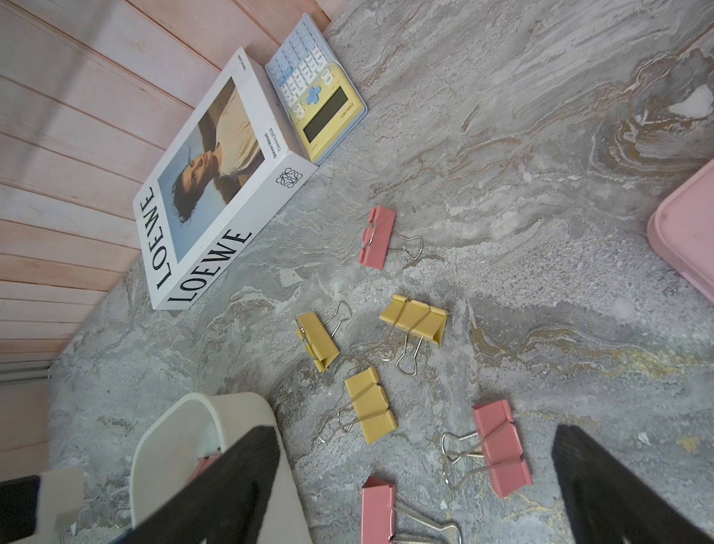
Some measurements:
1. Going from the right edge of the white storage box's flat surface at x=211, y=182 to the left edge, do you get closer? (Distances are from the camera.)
no
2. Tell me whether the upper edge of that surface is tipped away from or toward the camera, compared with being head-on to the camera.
away
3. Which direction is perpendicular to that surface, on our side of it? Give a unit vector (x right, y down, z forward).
x=-0.61, y=-0.11, z=-0.78
